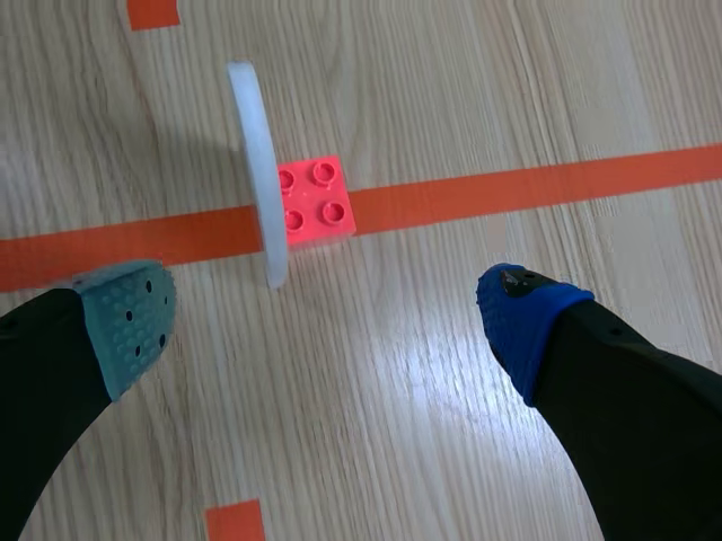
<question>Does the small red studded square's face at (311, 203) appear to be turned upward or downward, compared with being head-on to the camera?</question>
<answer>Up.</answer>
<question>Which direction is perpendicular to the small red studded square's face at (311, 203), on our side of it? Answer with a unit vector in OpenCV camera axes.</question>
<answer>(0.19, -0.11, -0.97)</answer>
